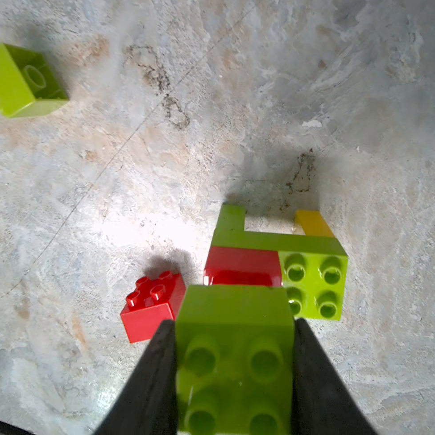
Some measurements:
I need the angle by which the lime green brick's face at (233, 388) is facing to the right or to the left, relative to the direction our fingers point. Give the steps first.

Normal (right, down, forward): x=-0.05, y=0.05, z=-1.00
Fingers: x=0.04, y=-0.59, z=0.81
Result: Left by 1°.

